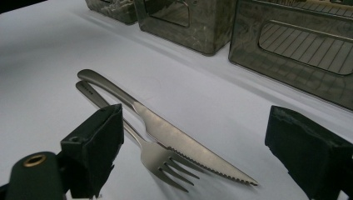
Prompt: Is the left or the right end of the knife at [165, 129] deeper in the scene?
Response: Left

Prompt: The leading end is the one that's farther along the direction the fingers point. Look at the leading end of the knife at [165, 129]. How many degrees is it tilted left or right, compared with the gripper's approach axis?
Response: Left by 50°

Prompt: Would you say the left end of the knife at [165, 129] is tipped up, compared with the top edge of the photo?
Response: Yep

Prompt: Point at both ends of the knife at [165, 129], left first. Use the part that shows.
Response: [83, 67] and [252, 194]

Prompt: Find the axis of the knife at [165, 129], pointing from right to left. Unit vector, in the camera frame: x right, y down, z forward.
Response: x=-0.74, y=-0.45, z=0.49

